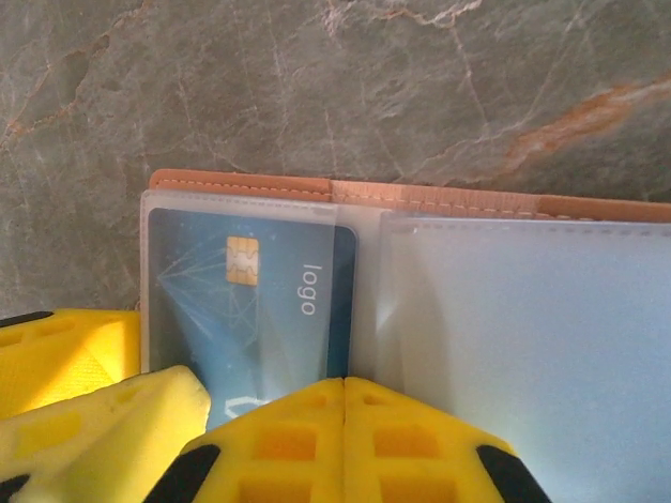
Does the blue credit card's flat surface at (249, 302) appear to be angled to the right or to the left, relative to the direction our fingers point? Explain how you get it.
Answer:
Normal (right, down, forward): (-0.39, 0.13, -0.91)
Fingers: (0.02, -0.46, 0.89)
Result: left
